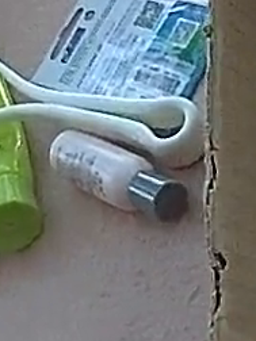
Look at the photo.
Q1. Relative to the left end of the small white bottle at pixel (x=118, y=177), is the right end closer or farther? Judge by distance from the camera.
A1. closer

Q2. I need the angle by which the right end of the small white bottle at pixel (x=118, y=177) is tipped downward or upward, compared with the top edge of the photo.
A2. 28° down

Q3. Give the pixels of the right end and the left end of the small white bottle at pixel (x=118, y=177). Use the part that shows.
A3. (x=185, y=212) and (x=52, y=142)

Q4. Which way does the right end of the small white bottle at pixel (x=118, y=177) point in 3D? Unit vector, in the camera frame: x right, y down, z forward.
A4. [0.62, 0.32, -0.71]

